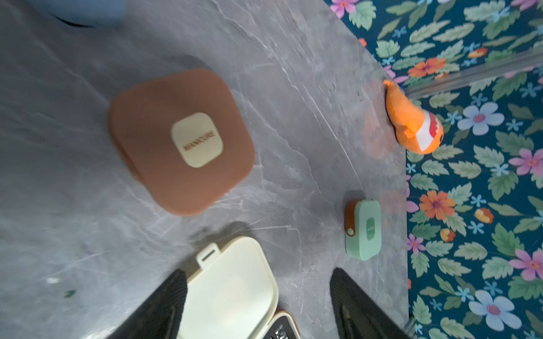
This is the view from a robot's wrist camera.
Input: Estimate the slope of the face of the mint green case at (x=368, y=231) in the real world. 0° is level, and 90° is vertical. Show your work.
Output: Normal (right, down, forward): (0.66, -0.05, -0.75)
Up: (0.67, -0.05, -0.74)
Result: 1°
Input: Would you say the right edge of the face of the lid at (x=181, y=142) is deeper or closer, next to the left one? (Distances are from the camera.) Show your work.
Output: Normal (right, down, forward): (0.66, -0.04, -0.75)
Result: Deeper
